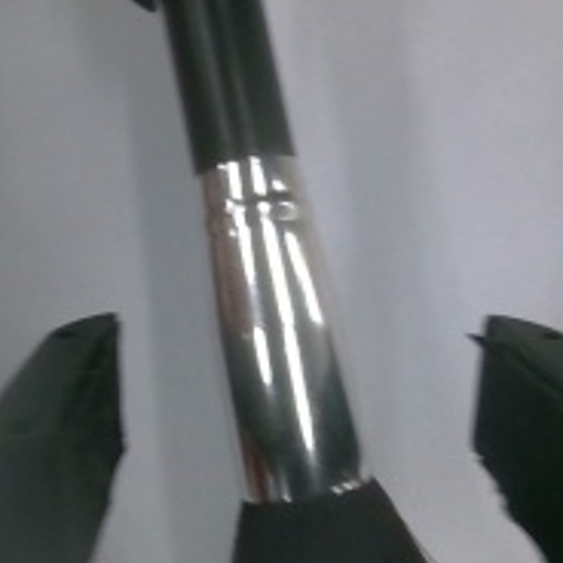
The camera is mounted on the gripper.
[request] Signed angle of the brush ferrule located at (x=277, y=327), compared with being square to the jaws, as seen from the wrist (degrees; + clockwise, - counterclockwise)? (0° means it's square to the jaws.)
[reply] -10
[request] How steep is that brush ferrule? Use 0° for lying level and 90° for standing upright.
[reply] 2 degrees
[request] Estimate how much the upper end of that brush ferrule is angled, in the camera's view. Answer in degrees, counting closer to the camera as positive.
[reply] -3
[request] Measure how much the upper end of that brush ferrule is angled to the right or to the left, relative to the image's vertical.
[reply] 9 degrees left
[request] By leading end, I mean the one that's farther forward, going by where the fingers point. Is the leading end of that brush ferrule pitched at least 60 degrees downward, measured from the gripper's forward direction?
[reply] No
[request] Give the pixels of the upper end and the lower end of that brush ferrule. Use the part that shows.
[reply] (x=249, y=157) and (x=305, y=498)
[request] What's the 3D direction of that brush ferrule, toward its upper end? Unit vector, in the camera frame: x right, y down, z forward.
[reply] x=-0.16, y=-0.98, z=0.11
